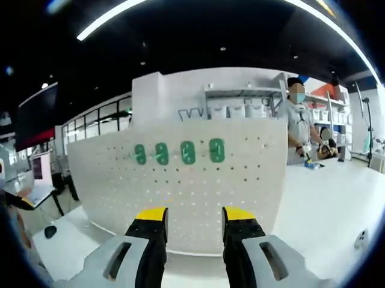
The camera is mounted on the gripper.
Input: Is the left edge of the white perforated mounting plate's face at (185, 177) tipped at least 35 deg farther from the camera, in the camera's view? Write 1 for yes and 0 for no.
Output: 0
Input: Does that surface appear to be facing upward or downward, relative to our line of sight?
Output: Down
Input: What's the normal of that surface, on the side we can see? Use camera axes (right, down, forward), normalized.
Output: (-0.18, 0.12, -0.98)
